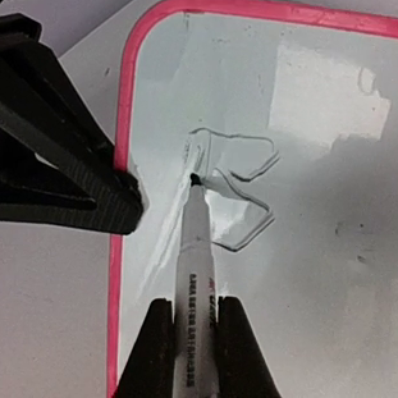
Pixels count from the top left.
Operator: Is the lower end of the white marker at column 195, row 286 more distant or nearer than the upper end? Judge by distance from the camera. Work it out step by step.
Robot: Ends: lower column 194, row 397; upper column 197, row 174
Axis, upper to lower (right, down, forward): x=0.00, y=0.55, z=-0.83
Result: Nearer
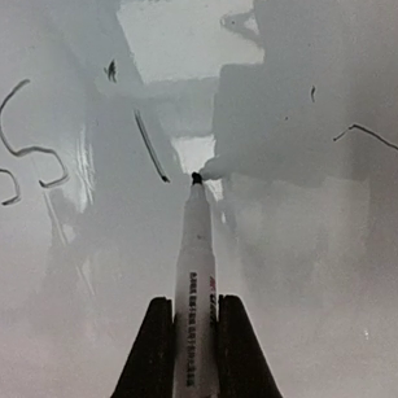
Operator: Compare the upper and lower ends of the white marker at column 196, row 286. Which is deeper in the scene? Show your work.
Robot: Ends: upper column 198, row 174; lower column 192, row 397
Axis, lower to upper (right, down, forward): x=0.01, y=-0.44, z=0.90
Result: Upper
